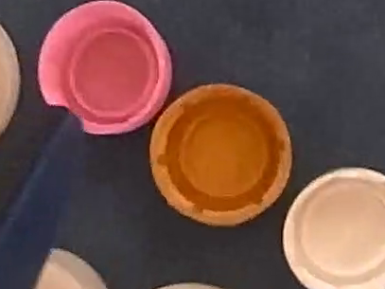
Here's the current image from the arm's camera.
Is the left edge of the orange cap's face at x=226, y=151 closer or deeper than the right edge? Deeper.
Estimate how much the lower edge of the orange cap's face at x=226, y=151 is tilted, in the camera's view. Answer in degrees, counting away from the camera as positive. 10
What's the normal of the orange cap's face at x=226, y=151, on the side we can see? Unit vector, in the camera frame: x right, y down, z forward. [-0.22, 0.16, -0.96]
